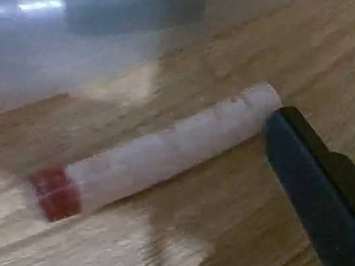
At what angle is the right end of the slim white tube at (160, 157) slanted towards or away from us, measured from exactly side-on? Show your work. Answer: Ends: right (279, 98); left (37, 206)
Axis, left to right (right, down, forward): x=0.88, y=-0.40, z=0.23
Result: Away by 11°
